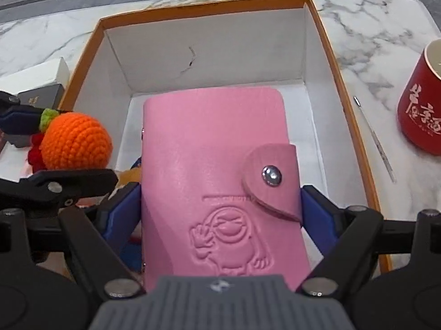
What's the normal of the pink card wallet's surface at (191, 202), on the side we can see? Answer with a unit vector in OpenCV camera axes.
(-0.05, -0.39, -0.92)
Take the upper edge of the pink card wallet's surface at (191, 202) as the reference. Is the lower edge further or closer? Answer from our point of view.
closer
